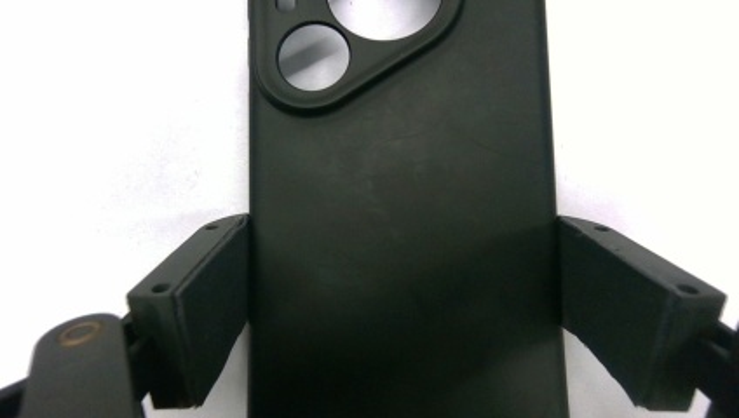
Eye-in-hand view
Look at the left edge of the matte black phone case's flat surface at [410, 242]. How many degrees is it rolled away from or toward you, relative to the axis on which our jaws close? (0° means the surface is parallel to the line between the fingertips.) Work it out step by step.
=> Normal (right, down, forward): (-0.02, -0.04, -1.00)
Line between the fingertips: (1.00, 0.01, 0.00)
Result: Away by 1 degree.
